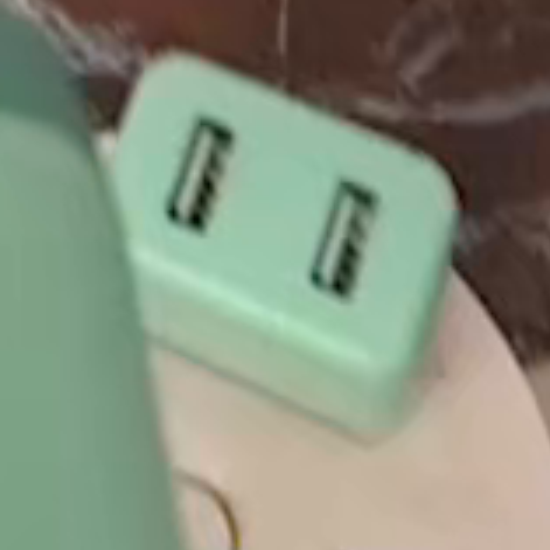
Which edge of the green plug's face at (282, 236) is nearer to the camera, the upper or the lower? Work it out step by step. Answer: Normal (right, down, forward): (0.01, -0.25, -0.97)
Result: lower
